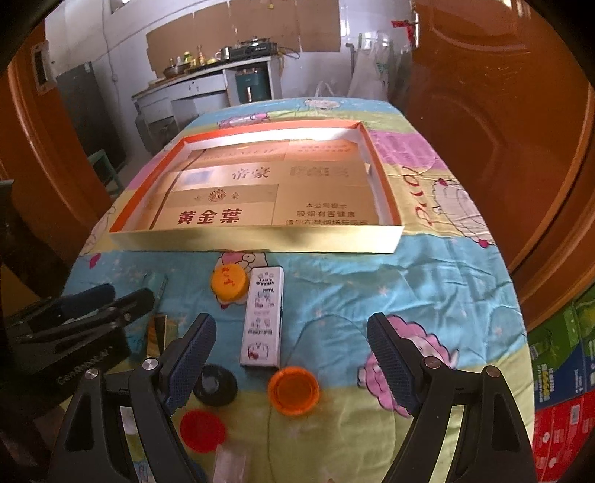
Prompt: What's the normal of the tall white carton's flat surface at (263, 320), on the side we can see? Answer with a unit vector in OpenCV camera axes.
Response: x=-0.09, y=-0.66, z=-0.75

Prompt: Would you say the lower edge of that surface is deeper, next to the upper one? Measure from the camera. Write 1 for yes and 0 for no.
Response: 0

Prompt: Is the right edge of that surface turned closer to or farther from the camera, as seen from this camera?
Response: closer

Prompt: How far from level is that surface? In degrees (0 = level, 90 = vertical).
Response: 2°

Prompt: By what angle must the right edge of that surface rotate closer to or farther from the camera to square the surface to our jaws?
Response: turn it farther from the camera by 6°

